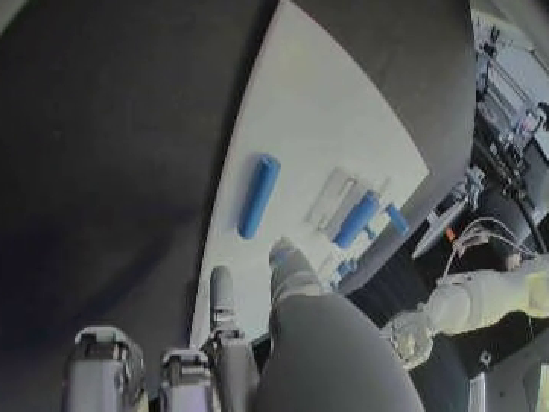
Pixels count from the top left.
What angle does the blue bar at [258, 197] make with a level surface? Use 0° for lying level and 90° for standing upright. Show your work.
Ends: lower [244, 238]; upper [273, 156]
Axis, upper to lower (right, down, forward): x=-0.40, y=0.79, z=0.47
Up: x=0.52, y=0.61, z=-0.60
Result: 0 deg
